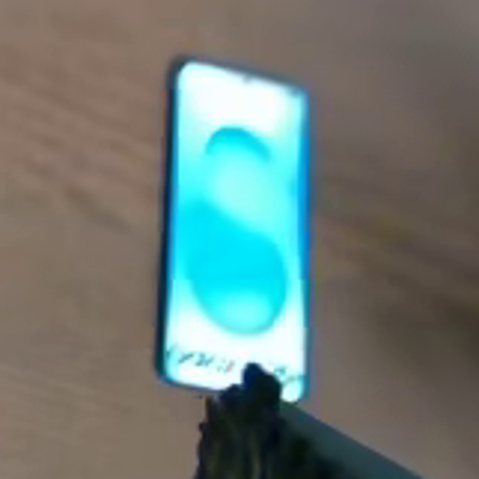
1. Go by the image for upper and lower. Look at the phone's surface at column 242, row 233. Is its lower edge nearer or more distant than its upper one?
Nearer.
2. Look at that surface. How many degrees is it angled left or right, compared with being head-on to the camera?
Right by 39°.
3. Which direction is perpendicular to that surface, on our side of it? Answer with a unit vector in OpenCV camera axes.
(0.62, -0.13, -0.77)
